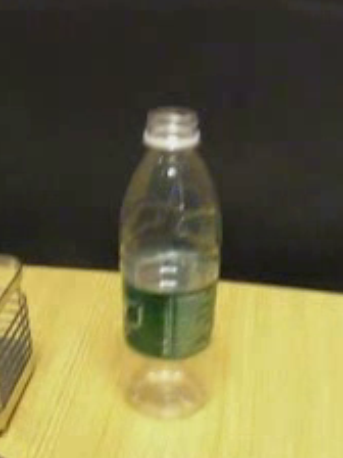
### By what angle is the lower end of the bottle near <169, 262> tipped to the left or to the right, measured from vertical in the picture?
0 deg

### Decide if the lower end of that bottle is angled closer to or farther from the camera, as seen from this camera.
farther from the camera

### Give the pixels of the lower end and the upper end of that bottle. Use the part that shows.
<167, 415> and <169, 109>

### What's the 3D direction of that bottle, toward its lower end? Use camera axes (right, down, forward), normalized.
x=-0.01, y=0.96, z=0.28

